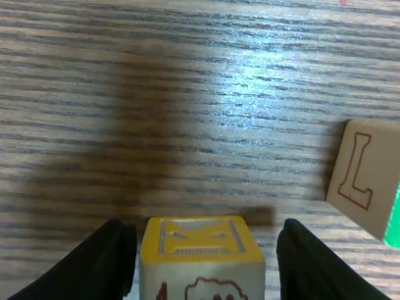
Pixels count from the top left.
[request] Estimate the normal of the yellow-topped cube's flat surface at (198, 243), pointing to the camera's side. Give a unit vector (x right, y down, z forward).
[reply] (0.01, -0.99, -0.17)
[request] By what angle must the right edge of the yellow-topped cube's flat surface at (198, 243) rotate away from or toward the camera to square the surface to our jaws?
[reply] 0°
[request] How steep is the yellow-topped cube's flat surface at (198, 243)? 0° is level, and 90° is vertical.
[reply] 90°
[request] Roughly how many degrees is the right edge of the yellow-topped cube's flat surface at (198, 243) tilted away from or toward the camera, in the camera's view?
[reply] Away by 2°
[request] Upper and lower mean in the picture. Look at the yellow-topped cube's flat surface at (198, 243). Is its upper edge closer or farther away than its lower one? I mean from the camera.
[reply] Farther away
